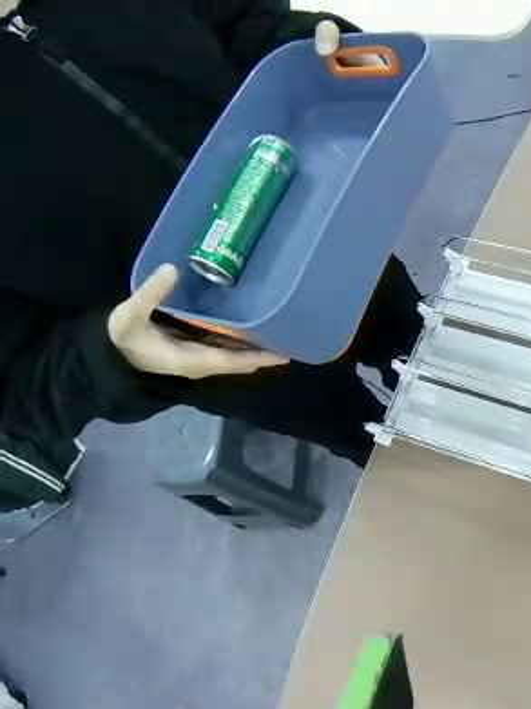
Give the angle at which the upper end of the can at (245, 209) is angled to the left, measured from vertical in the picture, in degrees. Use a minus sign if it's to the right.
-27
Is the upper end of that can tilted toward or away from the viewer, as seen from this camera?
Away
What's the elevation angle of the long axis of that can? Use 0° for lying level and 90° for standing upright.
0 deg
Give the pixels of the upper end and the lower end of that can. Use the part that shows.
(283, 139) and (210, 280)
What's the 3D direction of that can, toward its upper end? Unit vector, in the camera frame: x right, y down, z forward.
x=0.37, y=-0.91, z=0.16
